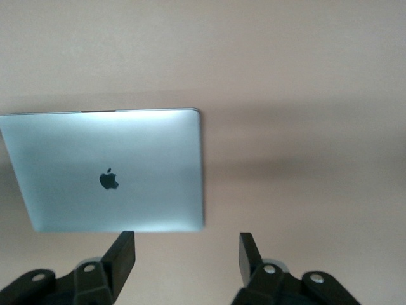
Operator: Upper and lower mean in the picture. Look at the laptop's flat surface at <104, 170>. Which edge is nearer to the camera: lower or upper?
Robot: upper
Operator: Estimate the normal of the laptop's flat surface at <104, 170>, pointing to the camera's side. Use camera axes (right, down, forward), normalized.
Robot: (-0.03, 0.30, -0.95)
